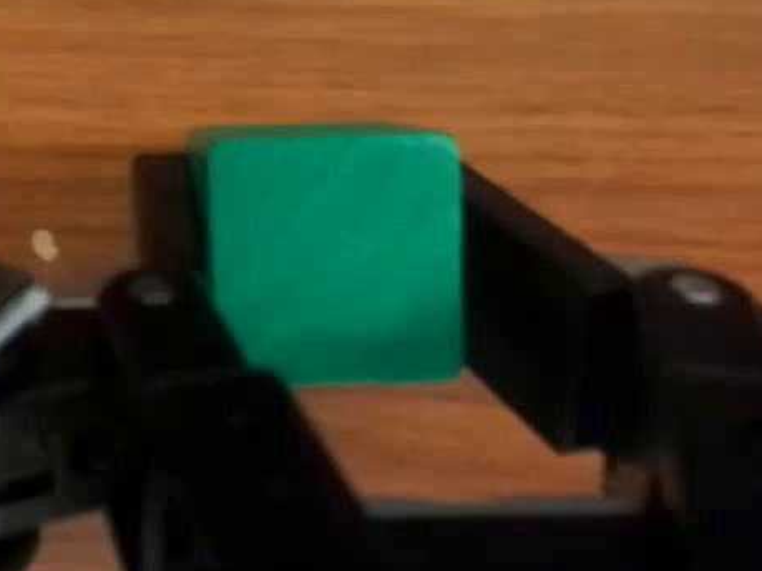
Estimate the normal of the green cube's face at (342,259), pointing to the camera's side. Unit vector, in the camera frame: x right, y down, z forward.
(0.25, 0.12, -0.96)
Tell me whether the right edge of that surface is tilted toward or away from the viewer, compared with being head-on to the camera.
Away
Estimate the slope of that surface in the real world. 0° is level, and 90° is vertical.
10 degrees
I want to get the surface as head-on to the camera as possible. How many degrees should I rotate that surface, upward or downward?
Turn it 6 degrees up
